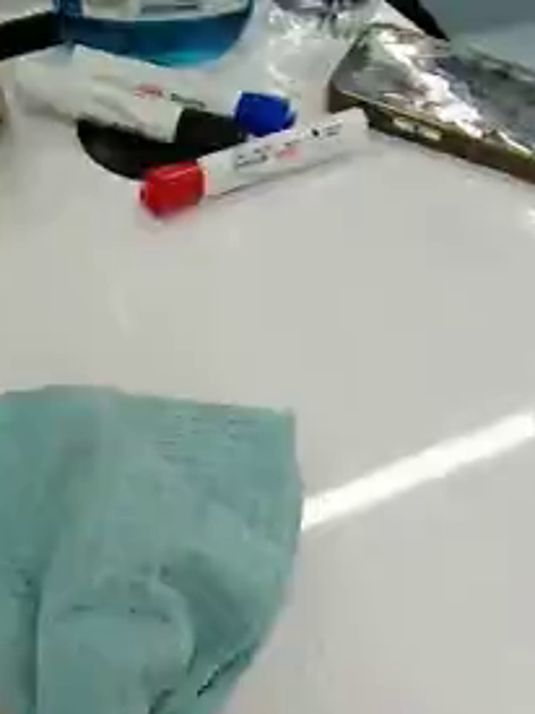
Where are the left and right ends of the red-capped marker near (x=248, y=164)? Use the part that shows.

(x=141, y=198) and (x=367, y=127)

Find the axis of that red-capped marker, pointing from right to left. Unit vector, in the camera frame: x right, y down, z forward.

(-0.82, 0.25, -0.51)

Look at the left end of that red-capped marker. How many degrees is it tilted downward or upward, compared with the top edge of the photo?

down by 17°

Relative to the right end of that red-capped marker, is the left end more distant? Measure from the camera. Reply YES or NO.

NO

